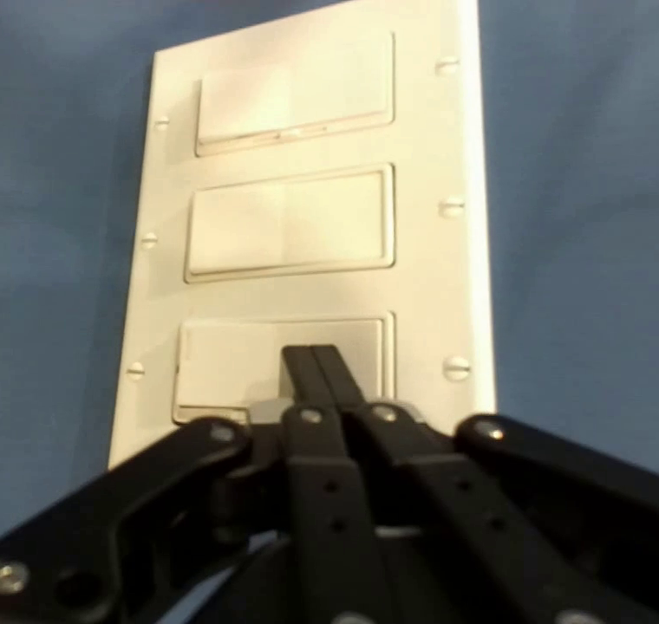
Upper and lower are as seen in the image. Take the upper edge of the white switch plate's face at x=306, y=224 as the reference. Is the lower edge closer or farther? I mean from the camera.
Closer

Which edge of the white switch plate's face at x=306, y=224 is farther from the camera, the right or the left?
Left

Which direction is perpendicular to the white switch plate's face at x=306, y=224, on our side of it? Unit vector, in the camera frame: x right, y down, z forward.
x=-0.22, y=-0.28, z=-0.93

